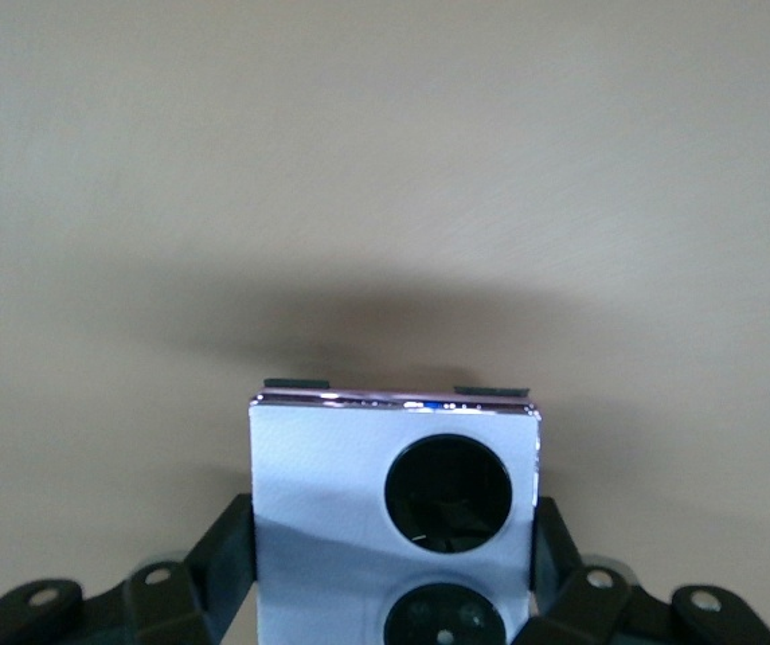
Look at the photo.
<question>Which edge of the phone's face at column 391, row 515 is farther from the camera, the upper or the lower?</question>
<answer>The lower edge</answer>
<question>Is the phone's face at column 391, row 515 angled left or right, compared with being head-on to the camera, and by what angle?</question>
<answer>Left by 7°</answer>
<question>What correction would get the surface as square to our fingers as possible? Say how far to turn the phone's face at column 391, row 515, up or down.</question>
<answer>Turn it up by 2°</answer>
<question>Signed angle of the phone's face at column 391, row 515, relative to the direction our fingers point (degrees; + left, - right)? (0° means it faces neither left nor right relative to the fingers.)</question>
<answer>3</answer>
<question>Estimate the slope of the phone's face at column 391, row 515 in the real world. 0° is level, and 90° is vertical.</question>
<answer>3°</answer>
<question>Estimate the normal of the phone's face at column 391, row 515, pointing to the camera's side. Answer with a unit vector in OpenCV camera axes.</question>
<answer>x=-0.13, y=0.14, z=-0.98</answer>
